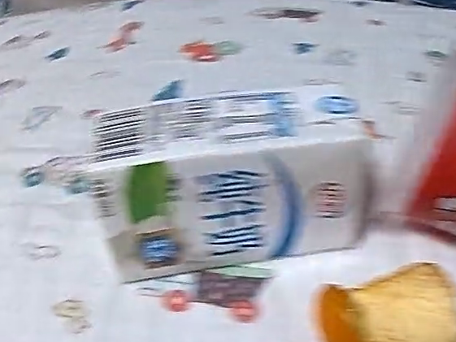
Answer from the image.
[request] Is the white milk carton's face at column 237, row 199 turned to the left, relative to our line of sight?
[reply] no
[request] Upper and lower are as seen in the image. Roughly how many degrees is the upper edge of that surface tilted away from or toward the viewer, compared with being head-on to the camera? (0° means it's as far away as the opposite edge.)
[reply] toward by 42°
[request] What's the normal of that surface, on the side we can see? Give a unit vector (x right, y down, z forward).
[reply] (0.11, 0.63, -0.77)
